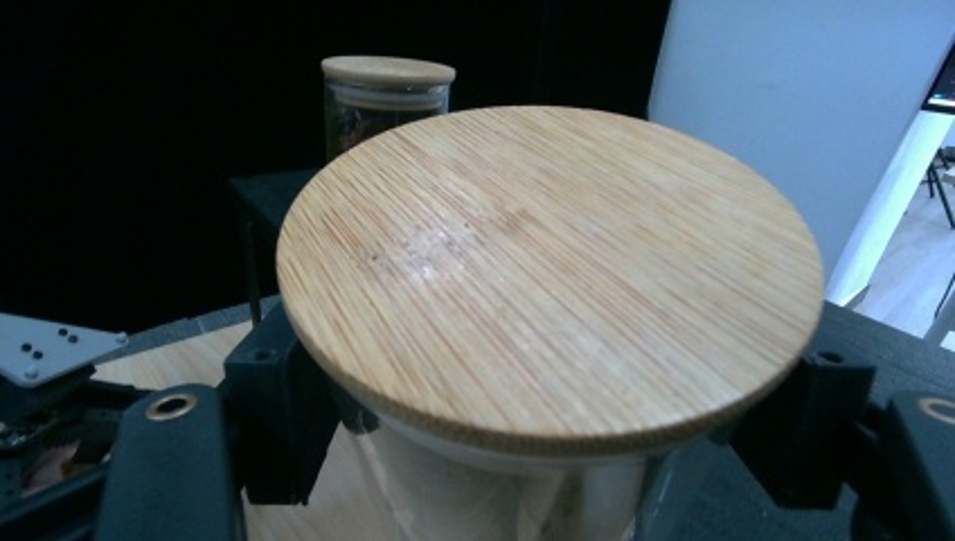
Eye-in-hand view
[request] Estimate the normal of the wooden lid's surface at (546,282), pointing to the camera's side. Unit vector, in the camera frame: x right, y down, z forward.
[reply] [-0.01, -0.75, -0.67]
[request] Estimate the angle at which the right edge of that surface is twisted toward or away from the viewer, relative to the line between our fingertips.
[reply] 1 degree toward the viewer
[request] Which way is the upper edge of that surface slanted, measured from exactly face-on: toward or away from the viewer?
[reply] away from the viewer
